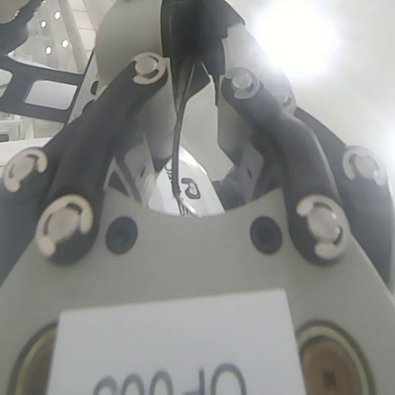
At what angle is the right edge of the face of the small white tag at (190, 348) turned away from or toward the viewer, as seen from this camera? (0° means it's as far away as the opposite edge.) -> 3 degrees away
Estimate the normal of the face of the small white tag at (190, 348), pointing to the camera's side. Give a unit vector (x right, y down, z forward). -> [0.06, -0.17, -0.98]
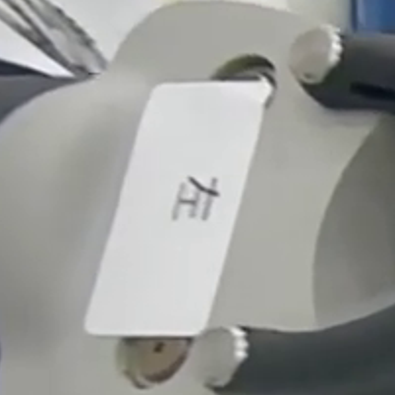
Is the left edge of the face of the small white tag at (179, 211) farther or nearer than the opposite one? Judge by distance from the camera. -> farther
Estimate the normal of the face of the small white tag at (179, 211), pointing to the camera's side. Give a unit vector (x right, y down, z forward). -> [-0.70, -0.45, -0.56]
